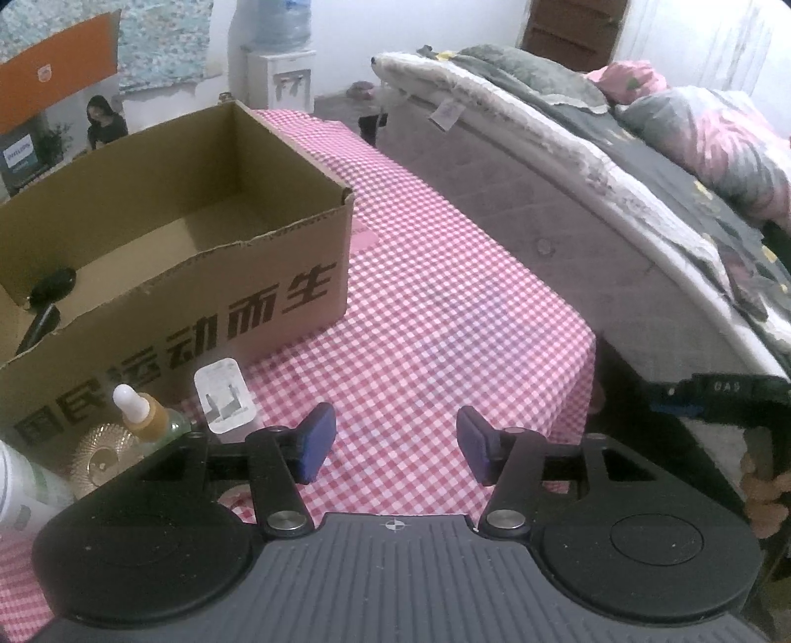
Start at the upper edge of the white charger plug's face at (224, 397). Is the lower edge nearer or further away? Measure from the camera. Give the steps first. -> Normal (right, down, forward): [0.16, -0.60, -0.78]
Result: nearer
